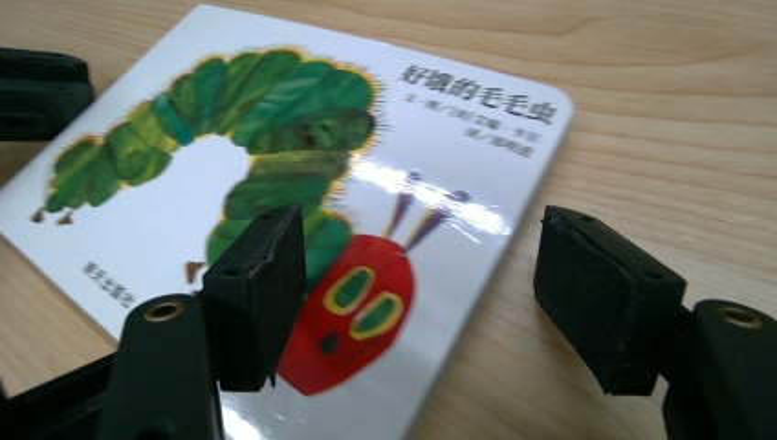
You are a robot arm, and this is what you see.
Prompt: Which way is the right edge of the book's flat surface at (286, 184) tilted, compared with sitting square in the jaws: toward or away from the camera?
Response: toward

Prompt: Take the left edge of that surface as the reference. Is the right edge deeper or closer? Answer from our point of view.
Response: closer

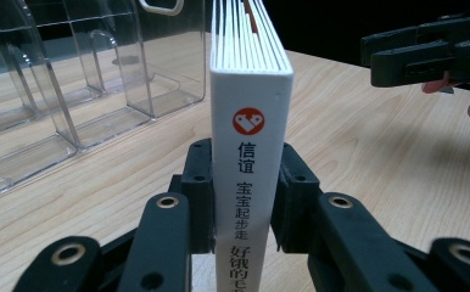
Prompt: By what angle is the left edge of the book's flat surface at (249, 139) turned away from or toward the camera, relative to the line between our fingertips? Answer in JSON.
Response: {"direction": "away", "degrees": 3}

